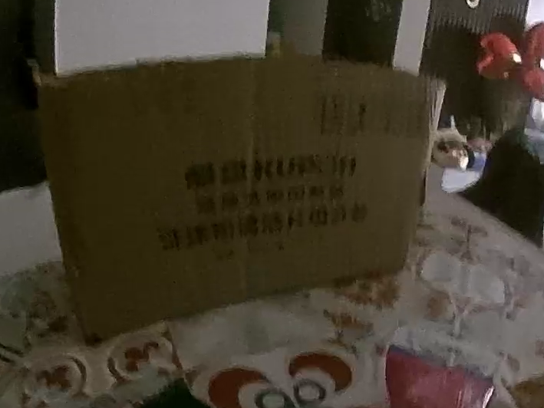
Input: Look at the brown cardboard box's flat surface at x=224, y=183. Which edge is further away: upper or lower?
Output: the lower edge
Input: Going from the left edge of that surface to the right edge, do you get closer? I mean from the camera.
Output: nope
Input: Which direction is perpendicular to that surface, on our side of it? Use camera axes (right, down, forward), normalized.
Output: [0.40, 0.35, -0.84]
